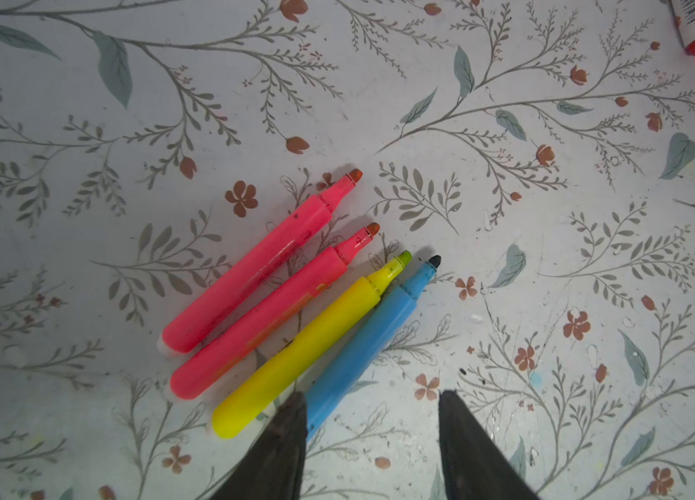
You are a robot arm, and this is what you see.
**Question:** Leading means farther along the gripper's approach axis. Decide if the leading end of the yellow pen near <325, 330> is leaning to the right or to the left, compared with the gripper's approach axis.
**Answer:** right

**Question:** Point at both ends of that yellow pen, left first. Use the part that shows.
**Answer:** <214, 431> and <410, 252>

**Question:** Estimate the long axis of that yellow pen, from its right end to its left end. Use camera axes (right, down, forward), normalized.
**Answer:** (-0.77, 0.64, -0.04)

